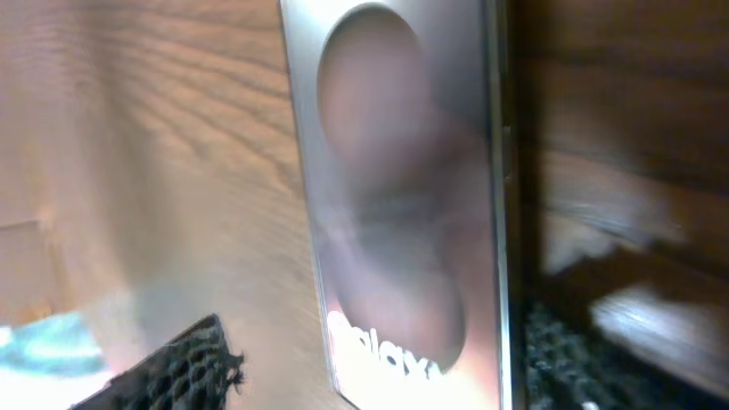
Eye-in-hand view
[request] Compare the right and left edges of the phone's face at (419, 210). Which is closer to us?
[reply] the right edge
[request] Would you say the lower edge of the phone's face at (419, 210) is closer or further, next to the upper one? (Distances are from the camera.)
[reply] further
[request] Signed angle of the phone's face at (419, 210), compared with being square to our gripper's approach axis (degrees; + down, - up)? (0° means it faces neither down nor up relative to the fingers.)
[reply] -6
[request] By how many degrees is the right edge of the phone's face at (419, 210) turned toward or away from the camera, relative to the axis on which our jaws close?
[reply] toward the camera by 42°
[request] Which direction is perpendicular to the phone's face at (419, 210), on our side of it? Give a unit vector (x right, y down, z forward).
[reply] x=-0.68, y=0.24, z=-0.70
